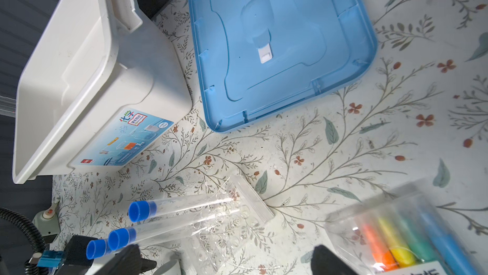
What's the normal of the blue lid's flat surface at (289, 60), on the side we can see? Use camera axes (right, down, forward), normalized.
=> (-0.42, -0.20, -0.89)
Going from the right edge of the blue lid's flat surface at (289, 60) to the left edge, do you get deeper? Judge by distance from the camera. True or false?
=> True.
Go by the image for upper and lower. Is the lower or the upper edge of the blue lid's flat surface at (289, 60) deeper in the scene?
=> The upper edge.
